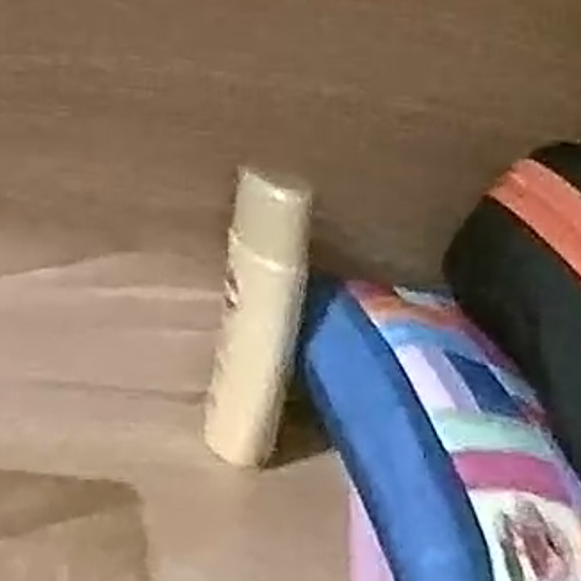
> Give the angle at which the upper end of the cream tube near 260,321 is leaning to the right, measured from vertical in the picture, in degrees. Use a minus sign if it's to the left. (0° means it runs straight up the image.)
8
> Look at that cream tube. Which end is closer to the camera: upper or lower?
The upper end
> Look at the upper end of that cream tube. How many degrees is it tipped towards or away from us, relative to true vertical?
1° towards us
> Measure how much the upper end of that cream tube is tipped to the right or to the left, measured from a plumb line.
0°
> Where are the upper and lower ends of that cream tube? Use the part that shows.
277,174 and 235,467
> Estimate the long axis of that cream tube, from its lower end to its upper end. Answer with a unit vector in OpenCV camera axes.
(0.17, -0.92, -0.36)
